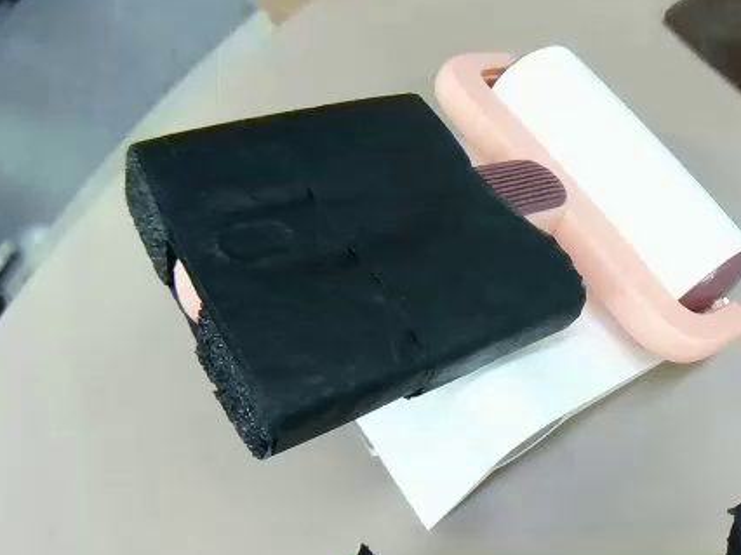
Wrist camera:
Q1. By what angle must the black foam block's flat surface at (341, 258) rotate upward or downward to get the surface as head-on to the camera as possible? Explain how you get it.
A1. Normal (right, down, forward): x=0.24, y=-0.62, z=-0.75
Result: Turn it downward by 41 deg.

